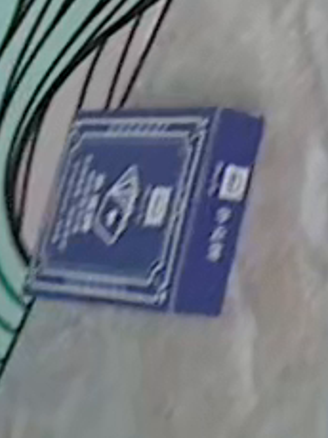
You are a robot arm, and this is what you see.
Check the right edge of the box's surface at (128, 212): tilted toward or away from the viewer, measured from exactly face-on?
toward the viewer

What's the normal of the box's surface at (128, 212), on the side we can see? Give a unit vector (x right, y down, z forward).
(-0.82, -0.19, -0.54)

